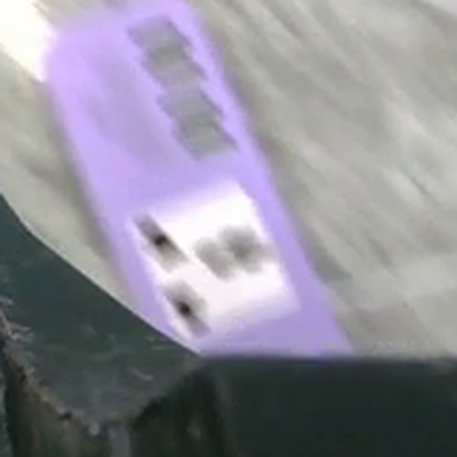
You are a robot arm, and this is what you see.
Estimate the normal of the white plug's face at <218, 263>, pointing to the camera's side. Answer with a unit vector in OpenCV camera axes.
(0.15, -0.05, -0.99)
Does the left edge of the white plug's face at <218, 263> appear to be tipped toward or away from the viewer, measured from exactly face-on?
toward
